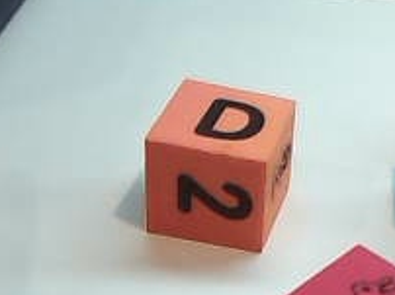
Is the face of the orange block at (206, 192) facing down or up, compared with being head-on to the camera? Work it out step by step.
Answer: Normal (right, down, forward): (-0.31, 0.55, -0.78)
Result: Down.
